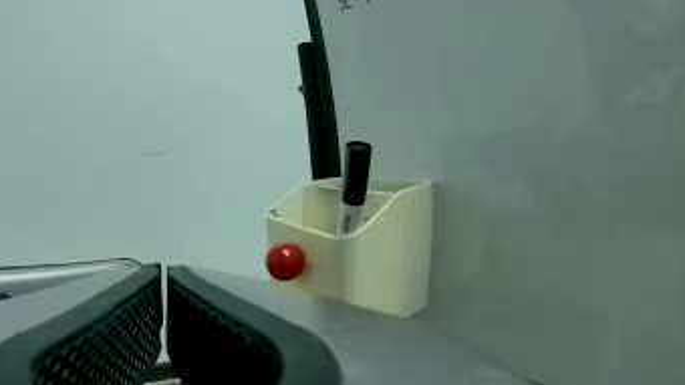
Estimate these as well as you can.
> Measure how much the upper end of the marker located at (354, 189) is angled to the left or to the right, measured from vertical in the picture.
7 deg to the right
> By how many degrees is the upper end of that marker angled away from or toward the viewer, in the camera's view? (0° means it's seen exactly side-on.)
25 deg toward the viewer
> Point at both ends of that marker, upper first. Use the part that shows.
(359, 141) and (347, 236)
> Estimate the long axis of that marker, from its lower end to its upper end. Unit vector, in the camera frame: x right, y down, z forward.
[0.10, -0.89, -0.44]
